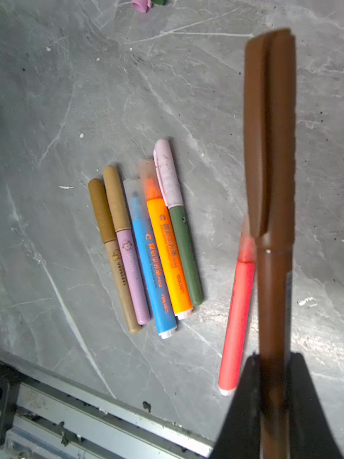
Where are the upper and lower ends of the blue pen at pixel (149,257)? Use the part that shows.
(130,178) and (168,337)

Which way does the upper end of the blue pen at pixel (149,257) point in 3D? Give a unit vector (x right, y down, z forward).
(-0.25, -0.95, 0.19)

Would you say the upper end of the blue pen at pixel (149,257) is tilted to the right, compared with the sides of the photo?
Nope

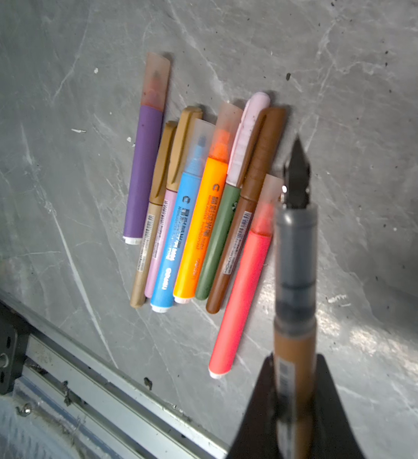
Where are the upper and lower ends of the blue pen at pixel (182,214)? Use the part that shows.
(206,121) and (157,312)

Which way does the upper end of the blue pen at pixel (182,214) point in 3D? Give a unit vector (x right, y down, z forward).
(0.25, -0.95, -0.20)

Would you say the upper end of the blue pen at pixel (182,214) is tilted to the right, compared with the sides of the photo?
Yep

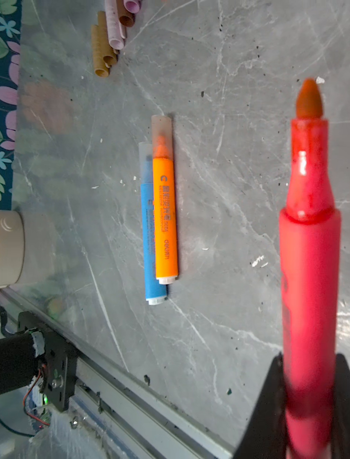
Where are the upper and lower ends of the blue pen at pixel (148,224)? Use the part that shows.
(145,142) and (150,305)

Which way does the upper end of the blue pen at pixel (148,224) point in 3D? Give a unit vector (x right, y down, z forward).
(-0.05, -0.99, 0.15)

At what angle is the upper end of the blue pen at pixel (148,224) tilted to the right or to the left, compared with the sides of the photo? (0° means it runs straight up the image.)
2 degrees to the left

